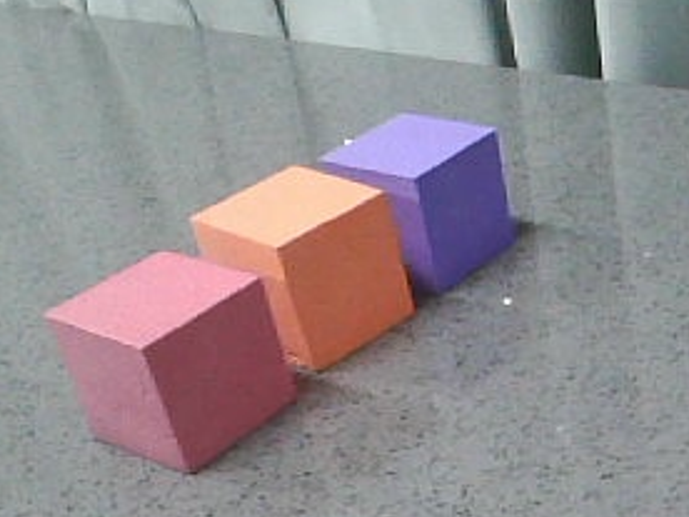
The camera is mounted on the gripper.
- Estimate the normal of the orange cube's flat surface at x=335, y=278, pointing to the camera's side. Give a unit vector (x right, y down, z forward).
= x=0.62, y=0.21, z=-0.76
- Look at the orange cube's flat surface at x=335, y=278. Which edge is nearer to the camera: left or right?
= left
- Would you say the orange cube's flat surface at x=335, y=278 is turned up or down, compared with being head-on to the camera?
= down
